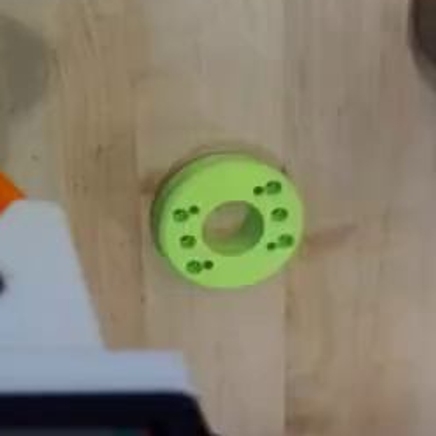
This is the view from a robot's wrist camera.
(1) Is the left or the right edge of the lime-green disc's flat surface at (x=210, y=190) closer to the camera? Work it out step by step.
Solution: Normal (right, down, forward): x=0.40, y=0.40, z=-0.83
Result: The left edge
